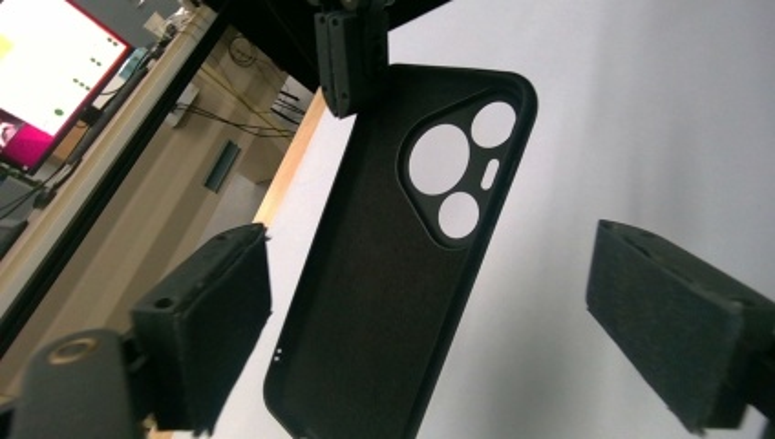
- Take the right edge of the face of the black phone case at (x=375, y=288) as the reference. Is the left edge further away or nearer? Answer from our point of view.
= Further away.
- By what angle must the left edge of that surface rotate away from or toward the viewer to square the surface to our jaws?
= Turn it toward the viewer by 37 degrees.
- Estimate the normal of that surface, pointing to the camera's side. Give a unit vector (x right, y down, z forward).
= (-0.60, -0.21, -0.77)
